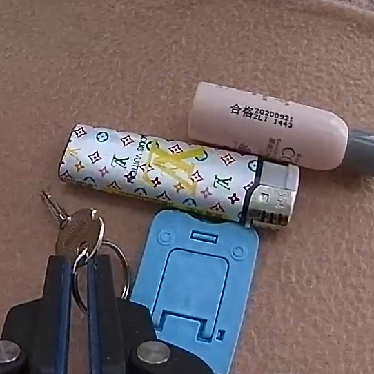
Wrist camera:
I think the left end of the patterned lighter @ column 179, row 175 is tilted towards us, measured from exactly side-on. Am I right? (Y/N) N
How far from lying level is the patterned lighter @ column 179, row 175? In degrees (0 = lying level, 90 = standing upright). 0°
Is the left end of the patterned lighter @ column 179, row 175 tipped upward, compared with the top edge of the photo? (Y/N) Y
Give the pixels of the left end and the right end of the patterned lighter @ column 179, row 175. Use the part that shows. column 62, row 148 and column 294, row 202
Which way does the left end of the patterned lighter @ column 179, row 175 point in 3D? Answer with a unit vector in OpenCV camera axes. (-0.97, -0.23, 0.12)
